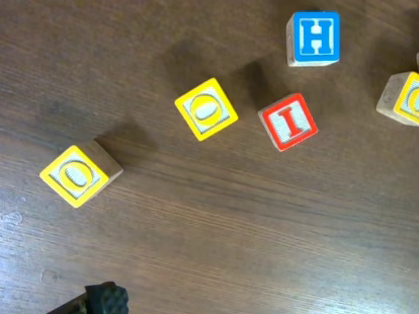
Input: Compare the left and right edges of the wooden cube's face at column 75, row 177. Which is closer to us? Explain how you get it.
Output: Normal (right, down, forward): [-0.07, 0.10, -0.99]
Result: The right edge.
